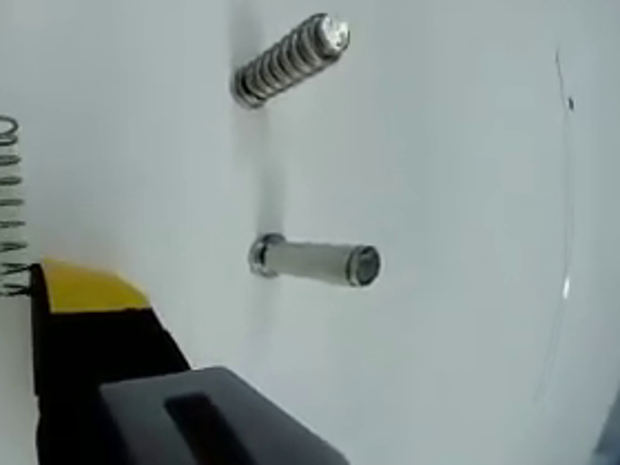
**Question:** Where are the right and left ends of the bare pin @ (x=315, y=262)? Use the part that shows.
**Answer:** (x=380, y=267) and (x=248, y=254)

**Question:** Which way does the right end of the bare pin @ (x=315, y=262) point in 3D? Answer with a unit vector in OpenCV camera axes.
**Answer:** [0.58, 0.03, -0.82]

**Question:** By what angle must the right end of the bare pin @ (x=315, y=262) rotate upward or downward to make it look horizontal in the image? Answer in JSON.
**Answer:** {"turn": "up", "degrees": 6}

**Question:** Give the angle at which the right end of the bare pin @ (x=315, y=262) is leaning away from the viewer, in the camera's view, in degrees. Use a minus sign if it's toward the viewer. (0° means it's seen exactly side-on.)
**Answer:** -55

